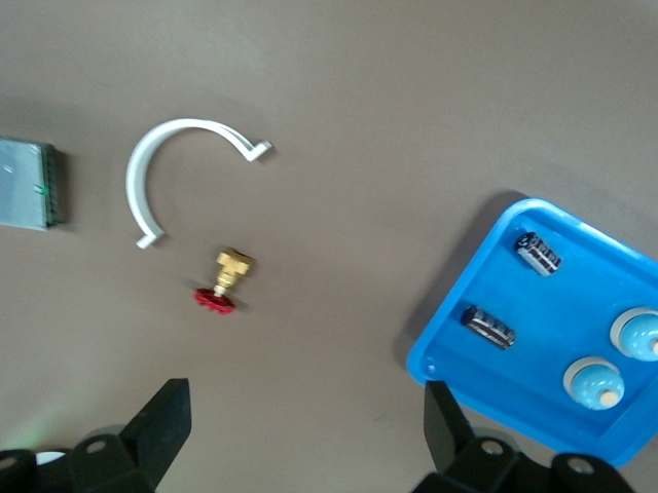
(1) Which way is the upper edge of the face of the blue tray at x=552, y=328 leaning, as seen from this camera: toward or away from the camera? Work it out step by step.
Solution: Normal (right, down, forward): (-0.06, 0.27, -0.96)
Result: Toward
